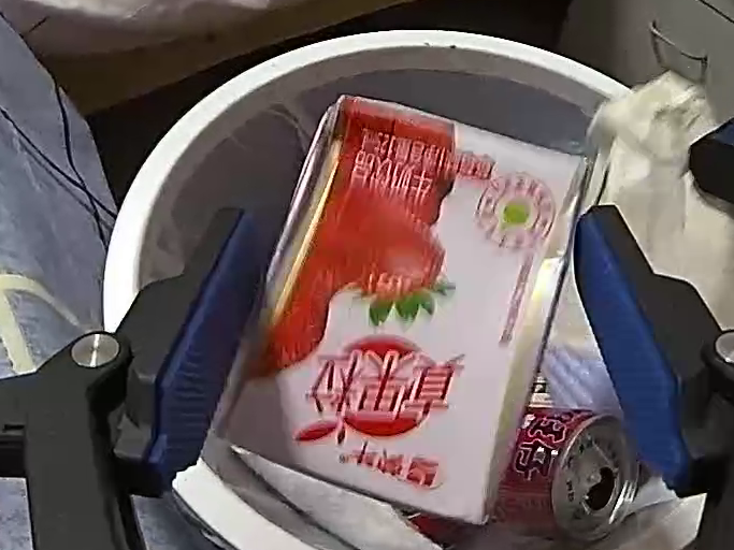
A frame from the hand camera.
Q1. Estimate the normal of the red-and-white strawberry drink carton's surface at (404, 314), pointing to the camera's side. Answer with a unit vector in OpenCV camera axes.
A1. x=-0.16, y=-0.29, z=-0.94

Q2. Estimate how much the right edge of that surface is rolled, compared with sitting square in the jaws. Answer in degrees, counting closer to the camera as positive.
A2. 6

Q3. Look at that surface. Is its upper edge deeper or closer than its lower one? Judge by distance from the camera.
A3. deeper

